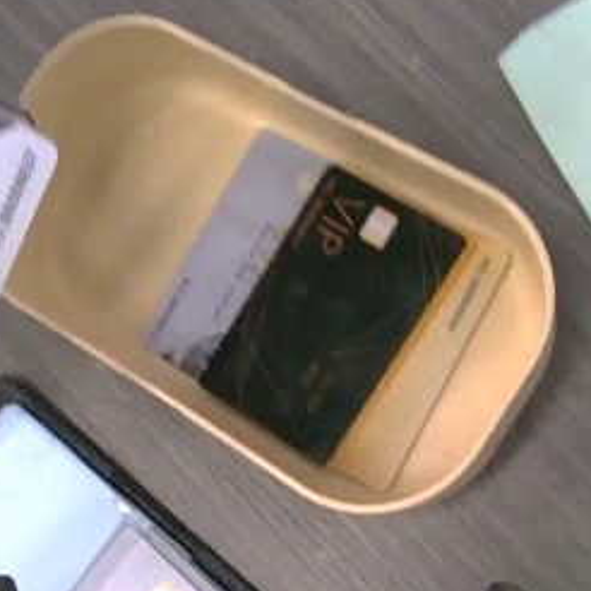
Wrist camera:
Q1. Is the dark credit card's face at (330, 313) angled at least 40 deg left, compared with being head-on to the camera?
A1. No

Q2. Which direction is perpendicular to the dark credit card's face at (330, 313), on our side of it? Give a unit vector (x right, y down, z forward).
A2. (-0.30, -0.22, -0.93)

